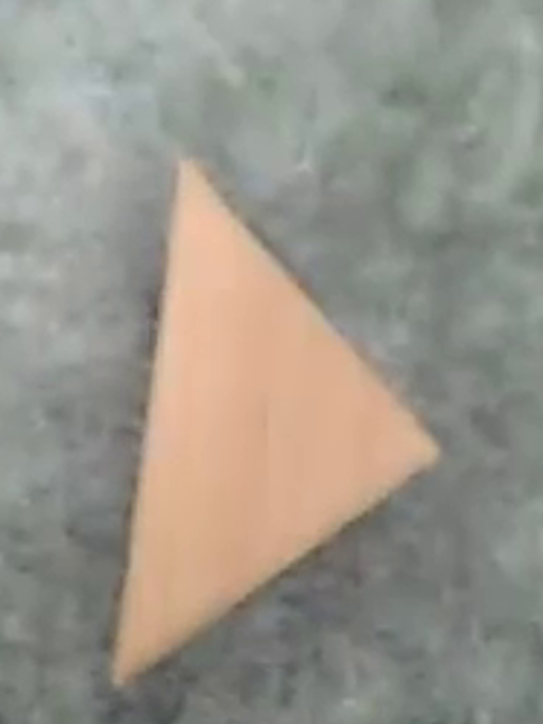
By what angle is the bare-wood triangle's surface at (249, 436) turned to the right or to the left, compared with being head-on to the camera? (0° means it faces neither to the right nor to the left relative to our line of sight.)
8 deg right
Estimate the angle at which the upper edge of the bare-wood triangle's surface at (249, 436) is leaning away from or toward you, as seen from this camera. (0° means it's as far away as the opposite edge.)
8 deg away
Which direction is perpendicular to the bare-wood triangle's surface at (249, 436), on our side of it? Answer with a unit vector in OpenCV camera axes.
[0.16, -0.19, -0.97]
